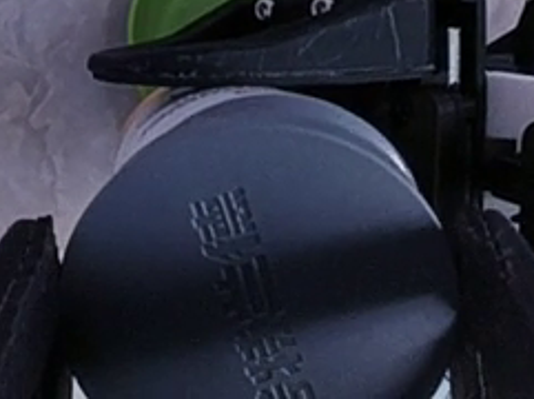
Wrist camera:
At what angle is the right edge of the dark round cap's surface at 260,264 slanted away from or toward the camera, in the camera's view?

0 degrees.

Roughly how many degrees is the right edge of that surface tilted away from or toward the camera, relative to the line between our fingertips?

Toward by 1 degree.

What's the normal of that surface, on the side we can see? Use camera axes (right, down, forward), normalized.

(0.00, 0.00, -1.00)

